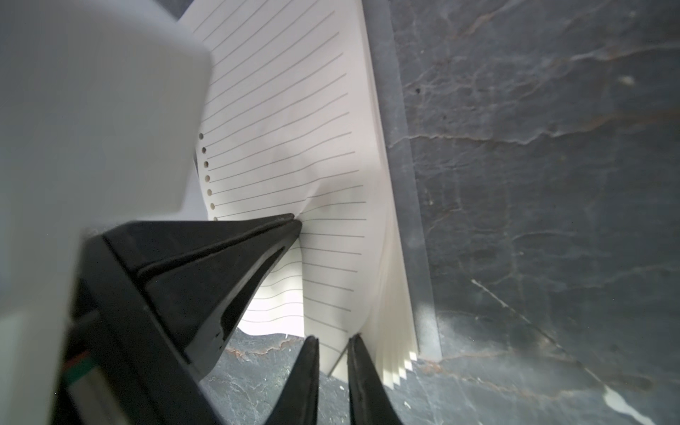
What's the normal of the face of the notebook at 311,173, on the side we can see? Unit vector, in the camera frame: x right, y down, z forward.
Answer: [-0.48, 0.17, -0.86]
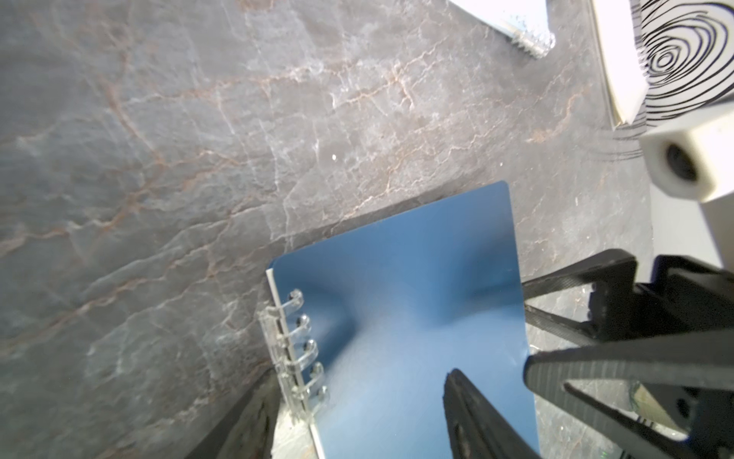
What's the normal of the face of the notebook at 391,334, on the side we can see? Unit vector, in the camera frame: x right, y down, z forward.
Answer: [0.52, -0.02, -0.85]
